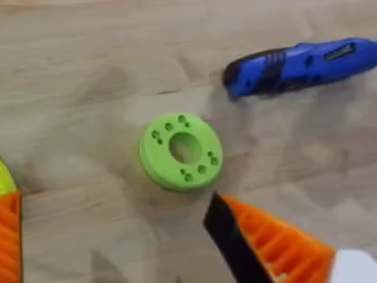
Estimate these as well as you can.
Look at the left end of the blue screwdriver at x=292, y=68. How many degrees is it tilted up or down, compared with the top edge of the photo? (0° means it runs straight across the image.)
9 degrees down
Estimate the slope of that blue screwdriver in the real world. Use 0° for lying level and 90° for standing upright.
10 degrees
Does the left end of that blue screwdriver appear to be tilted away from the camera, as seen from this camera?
No
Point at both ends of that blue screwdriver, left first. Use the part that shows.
x=222, y=79 and x=376, y=55
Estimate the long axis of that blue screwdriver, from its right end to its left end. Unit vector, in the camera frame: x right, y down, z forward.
(-0.89, 0.12, -0.43)
